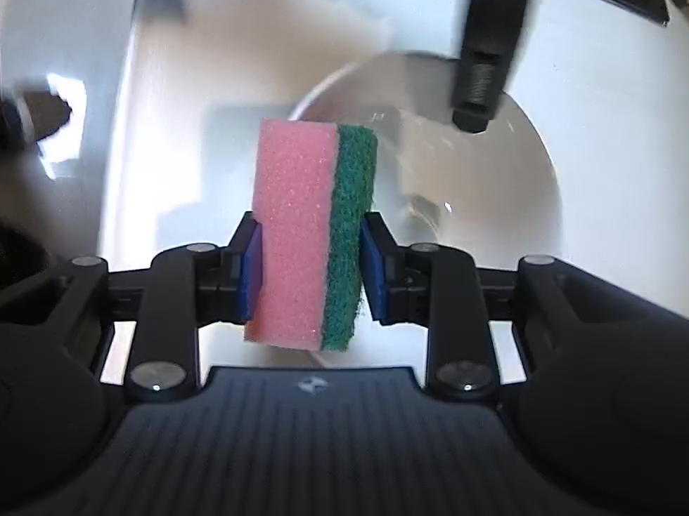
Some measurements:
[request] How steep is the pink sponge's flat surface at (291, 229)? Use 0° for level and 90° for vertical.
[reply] 24°.
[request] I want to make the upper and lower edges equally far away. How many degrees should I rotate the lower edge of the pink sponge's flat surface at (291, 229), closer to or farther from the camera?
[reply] 0°.
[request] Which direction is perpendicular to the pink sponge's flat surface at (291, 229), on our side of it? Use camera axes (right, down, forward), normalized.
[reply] (-0.05, 0.06, -1.00)
